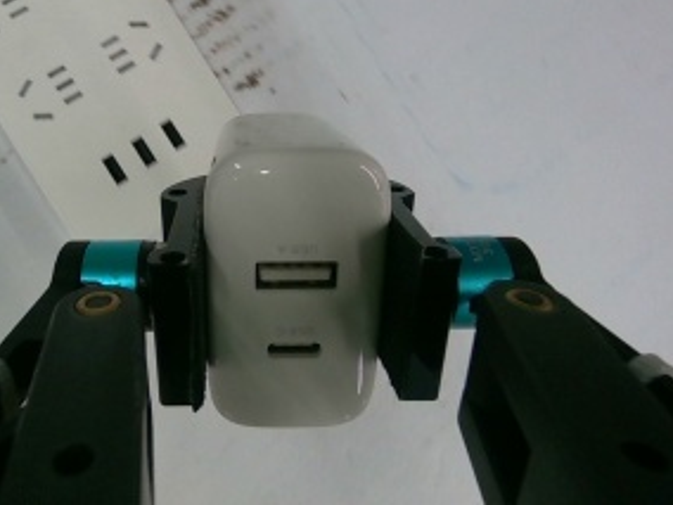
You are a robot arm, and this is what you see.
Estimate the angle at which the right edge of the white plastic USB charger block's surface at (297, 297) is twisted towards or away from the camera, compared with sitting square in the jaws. 0 degrees
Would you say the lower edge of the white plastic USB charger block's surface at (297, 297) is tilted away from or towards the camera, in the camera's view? Away
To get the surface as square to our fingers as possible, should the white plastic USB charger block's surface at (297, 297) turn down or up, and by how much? Turn it down by 3 degrees
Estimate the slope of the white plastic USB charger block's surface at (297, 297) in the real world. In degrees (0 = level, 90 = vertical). 20 degrees
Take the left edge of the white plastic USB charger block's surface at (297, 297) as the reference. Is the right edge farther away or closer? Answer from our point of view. Farther away
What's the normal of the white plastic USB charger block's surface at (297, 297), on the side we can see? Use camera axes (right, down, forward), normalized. [0.20, 0.32, -0.92]
